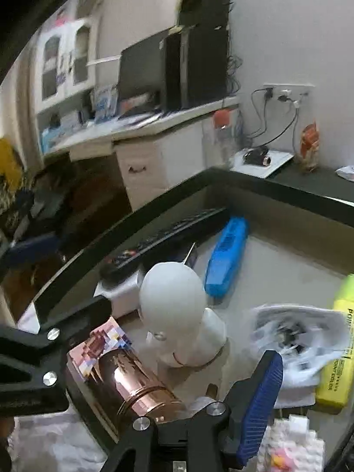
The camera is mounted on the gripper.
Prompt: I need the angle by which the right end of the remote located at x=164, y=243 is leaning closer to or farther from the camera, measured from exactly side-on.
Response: 26° farther from the camera.

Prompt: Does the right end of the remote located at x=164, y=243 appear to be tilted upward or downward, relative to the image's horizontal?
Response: Upward.

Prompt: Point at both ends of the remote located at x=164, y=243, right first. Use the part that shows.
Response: x=230, y=213 and x=101, y=278

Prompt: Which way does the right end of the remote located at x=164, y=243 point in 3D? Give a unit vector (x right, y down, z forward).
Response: (0.82, -0.35, 0.46)

